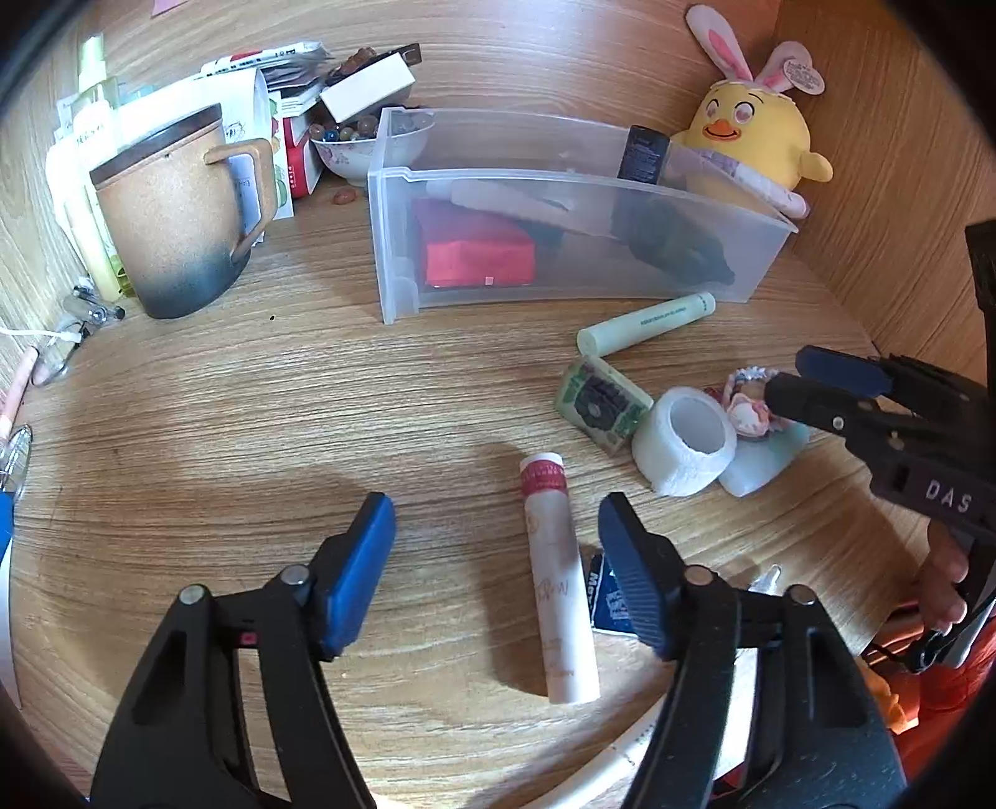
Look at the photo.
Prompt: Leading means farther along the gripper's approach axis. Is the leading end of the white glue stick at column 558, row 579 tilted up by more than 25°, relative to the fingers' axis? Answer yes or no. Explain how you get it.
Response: Ends: upper column 537, row 454; lower column 576, row 703
Axis, lower to upper (right, down, forward): x=-0.10, y=-0.81, z=0.57
Fingers: x=-0.01, y=-0.27, z=0.96
Result: yes

